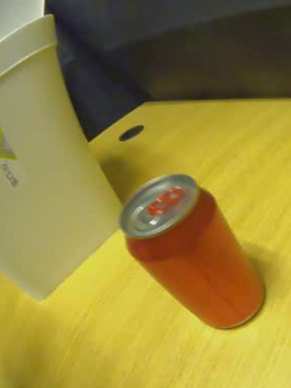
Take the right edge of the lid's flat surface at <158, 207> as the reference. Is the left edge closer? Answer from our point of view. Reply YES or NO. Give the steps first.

Normal (right, down, forward): (-0.45, -0.69, -0.57)
Result: NO

